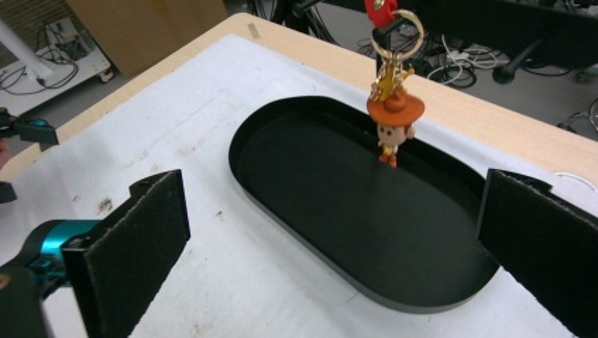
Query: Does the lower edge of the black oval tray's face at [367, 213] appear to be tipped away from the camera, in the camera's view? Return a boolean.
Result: false
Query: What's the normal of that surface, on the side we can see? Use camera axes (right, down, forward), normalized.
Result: (-0.19, -0.57, -0.80)
